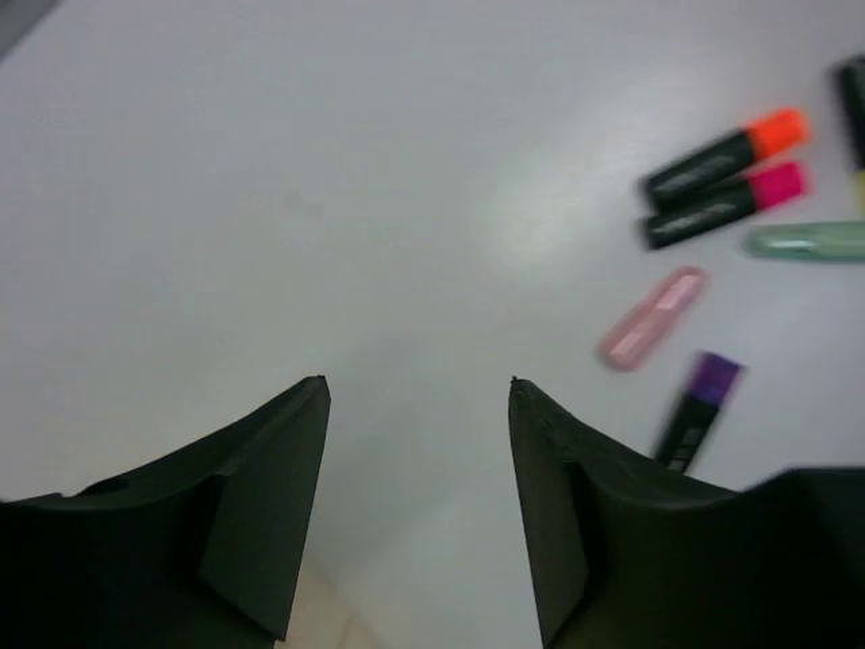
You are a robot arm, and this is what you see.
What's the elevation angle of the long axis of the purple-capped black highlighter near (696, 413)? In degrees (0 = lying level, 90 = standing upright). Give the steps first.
Ends: upper (725, 358); lower (668, 467)
Axis, lower to upper (right, down, forward): (0.43, -0.90, -0.07)
Up: (-0.06, 0.07, -1.00)
Result: 1 deg.
